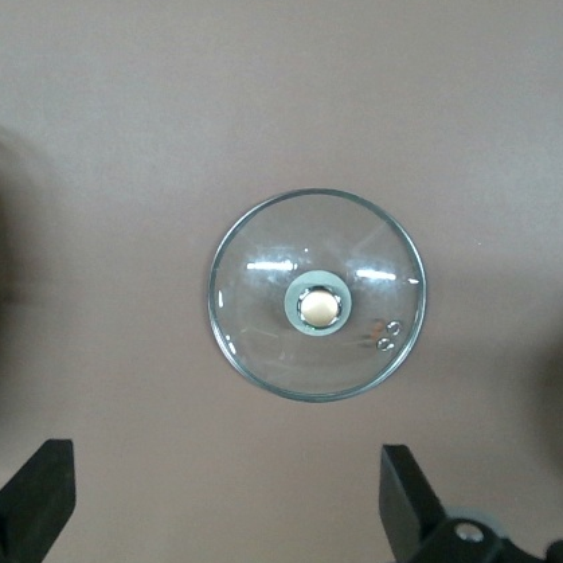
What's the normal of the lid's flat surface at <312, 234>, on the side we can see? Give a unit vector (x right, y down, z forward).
[-0.01, 0.14, -0.99]
